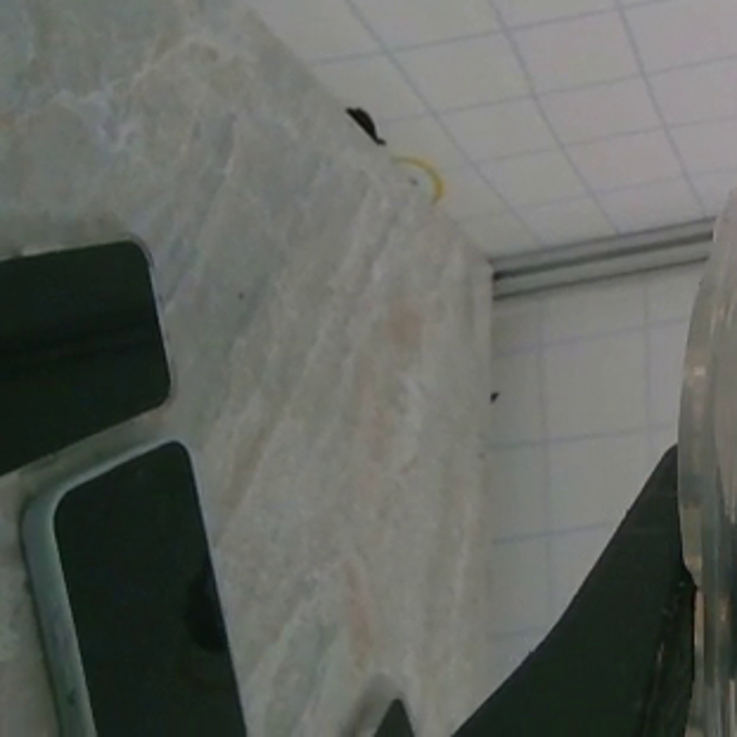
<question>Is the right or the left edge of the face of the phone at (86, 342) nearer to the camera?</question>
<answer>Left</answer>
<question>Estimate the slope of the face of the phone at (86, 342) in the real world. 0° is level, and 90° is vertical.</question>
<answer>2 degrees</answer>
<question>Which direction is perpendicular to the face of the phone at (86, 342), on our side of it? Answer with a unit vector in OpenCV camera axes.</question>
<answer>x=0.88, y=-0.13, z=-0.45</answer>
